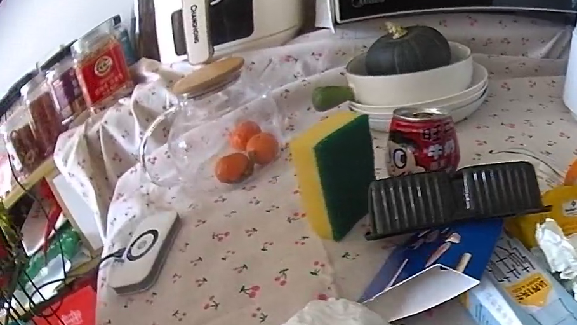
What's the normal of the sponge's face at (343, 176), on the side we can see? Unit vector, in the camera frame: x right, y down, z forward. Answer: [0.62, 0.16, -0.77]
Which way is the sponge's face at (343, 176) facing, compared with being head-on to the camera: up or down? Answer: down
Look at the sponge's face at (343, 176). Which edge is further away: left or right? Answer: the right edge
